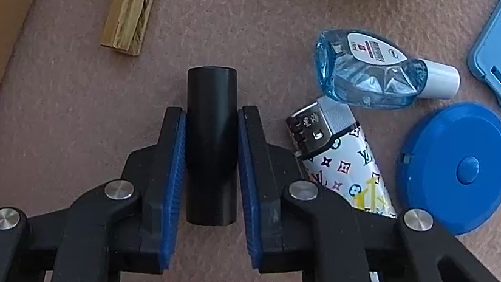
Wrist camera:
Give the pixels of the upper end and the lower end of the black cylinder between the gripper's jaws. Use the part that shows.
(209, 67) and (214, 225)
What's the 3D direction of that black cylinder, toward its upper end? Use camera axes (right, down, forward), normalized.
x=-0.04, y=-0.99, z=-0.09
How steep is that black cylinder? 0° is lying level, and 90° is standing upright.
3°
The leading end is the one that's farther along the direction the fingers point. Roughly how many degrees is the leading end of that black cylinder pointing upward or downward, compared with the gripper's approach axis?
Up by 62°
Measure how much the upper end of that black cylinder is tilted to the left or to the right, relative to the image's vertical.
Left by 2°
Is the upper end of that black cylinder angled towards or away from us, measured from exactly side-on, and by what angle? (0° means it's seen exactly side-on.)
Towards by 6°
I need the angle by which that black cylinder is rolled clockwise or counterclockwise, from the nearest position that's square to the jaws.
CCW by 2°
